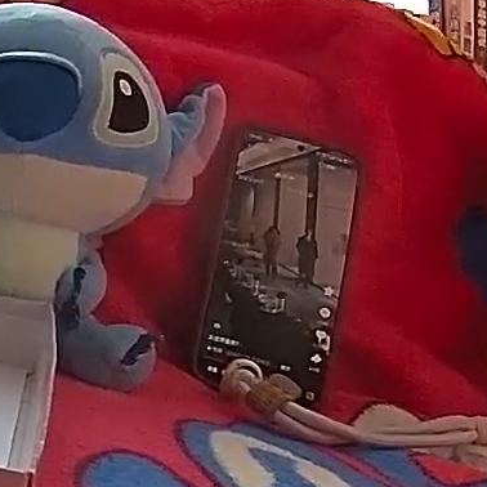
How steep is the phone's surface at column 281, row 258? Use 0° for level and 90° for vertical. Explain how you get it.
Normal (right, down, forward): [0.13, -0.33, -0.94]
Up: [0.23, -0.97, -0.11]
Result: 63 degrees.
